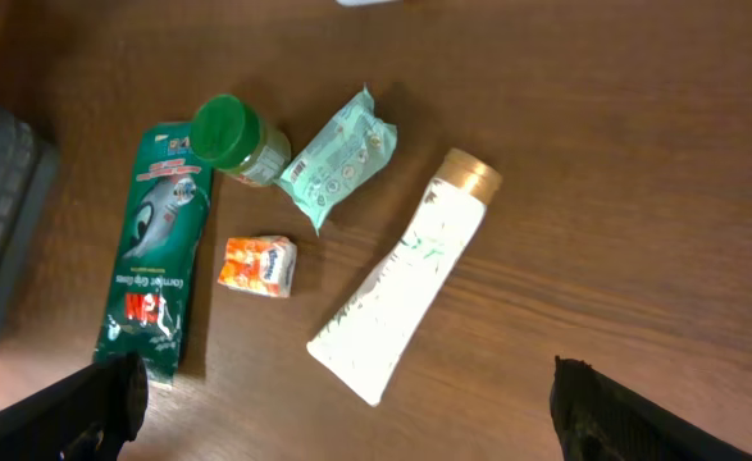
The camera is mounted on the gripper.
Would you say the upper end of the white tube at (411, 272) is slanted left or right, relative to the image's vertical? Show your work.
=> Ends: upper (482, 162); lower (340, 381)
Result: Right
